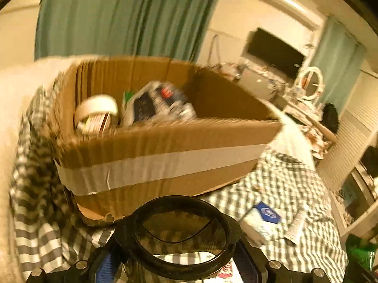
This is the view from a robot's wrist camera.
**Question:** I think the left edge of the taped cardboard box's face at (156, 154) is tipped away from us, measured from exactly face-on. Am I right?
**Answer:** no

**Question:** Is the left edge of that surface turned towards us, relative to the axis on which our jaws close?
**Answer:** yes

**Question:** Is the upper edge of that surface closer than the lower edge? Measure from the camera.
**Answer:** yes

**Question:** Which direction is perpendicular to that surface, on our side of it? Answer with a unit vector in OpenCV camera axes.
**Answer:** x=0.51, y=0.59, z=-0.62

